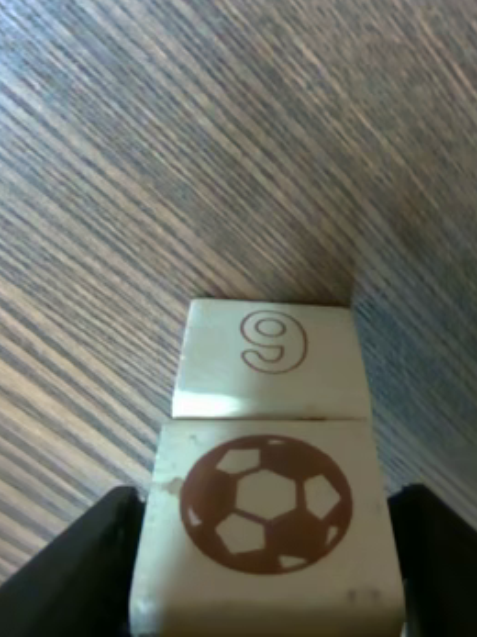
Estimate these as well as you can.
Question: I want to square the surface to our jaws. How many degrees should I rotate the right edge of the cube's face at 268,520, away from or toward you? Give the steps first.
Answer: Normal (right, down, forward): (-0.01, -0.80, -0.60)
Line between the fingertips: (1.00, 0.01, -0.06)
Result: Turn it 1° toward me

